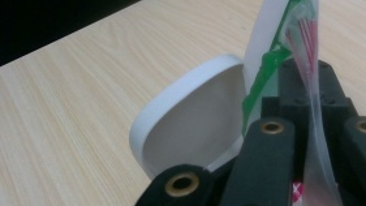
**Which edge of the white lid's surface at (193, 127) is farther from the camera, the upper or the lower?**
lower

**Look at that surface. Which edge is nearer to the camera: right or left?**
left

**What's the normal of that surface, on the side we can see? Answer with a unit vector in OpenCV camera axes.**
x=0.60, y=0.54, z=-0.58

